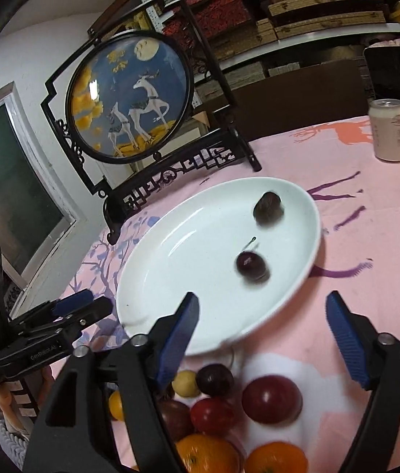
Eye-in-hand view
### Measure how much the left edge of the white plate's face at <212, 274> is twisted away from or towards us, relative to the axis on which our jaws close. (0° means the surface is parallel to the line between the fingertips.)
away from us by 20°

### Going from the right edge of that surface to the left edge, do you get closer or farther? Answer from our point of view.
farther

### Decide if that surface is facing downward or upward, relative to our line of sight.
upward

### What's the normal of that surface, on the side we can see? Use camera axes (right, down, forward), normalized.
[-0.50, -0.70, -0.51]

